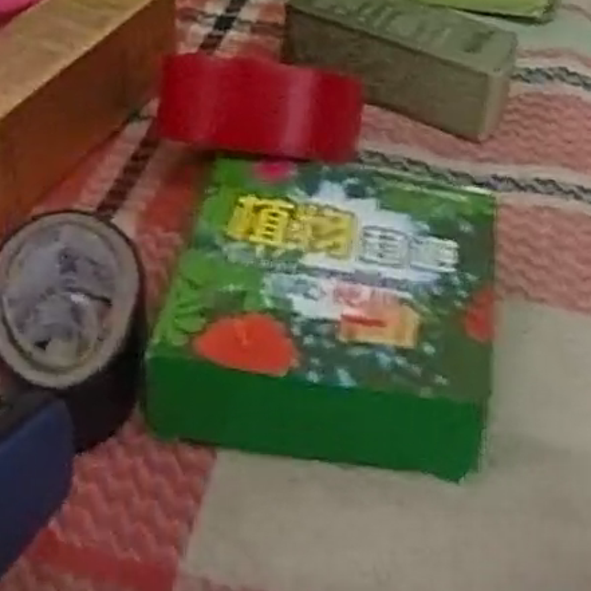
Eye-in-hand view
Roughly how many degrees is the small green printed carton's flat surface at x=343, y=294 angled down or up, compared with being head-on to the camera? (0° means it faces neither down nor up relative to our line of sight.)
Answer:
up by 45 deg
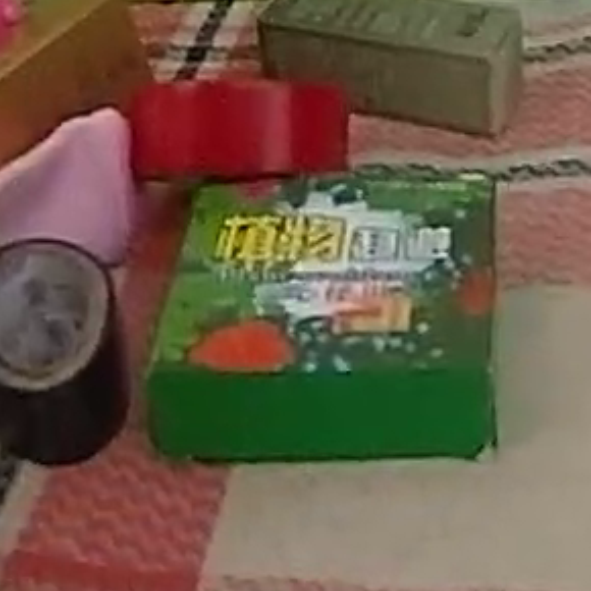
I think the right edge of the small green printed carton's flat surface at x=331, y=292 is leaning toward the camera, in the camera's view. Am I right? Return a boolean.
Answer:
true
